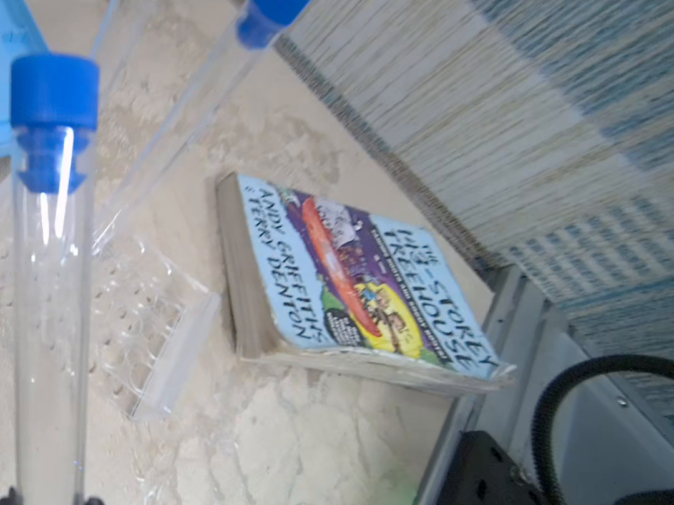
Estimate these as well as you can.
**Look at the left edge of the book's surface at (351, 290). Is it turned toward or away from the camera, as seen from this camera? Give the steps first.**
Normal (right, down, forward): [0.71, -0.51, -0.48]
Result: Toward.

